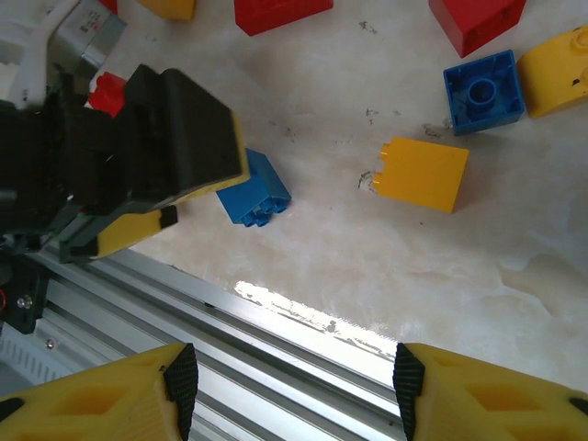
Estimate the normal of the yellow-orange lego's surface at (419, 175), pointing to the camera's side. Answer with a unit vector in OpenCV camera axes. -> (-0.42, -0.01, -0.91)
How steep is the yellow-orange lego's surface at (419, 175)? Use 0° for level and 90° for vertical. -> 1°.
